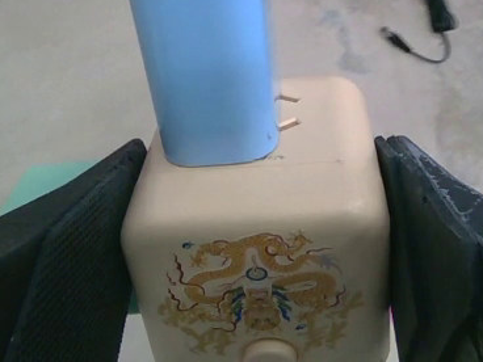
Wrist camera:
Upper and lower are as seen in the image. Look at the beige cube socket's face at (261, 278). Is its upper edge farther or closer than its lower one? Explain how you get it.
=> Normal (right, down, forward): [-0.10, 0.55, -0.83]
Result: Closer.
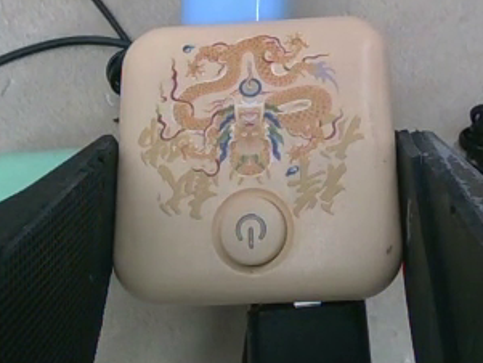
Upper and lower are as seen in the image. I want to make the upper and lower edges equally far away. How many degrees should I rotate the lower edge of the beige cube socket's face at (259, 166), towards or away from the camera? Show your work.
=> Normal (right, down, forward): [-0.14, -0.10, -0.99]
Result: Turn it away from the camera by 7°.
